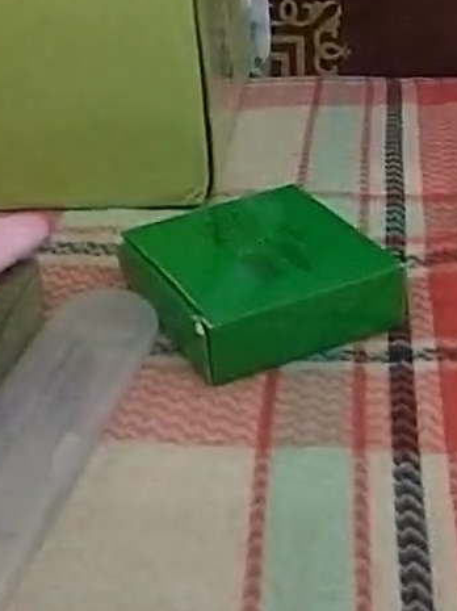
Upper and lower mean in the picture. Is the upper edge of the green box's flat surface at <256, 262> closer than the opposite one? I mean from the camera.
nope
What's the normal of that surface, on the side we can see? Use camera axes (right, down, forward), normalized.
(-0.02, -0.84, -0.55)
